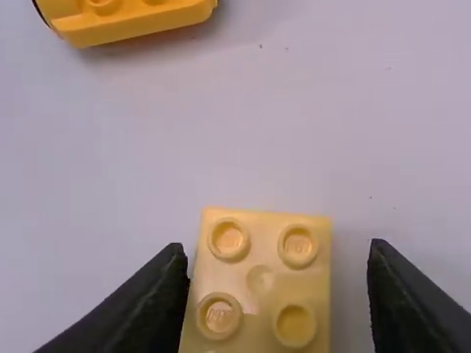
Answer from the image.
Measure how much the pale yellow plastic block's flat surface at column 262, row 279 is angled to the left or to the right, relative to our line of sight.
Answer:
4° left
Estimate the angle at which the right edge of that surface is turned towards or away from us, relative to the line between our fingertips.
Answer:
1° towards
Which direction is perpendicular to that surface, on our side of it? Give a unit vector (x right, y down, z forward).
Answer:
x=-0.12, y=-0.35, z=-0.93
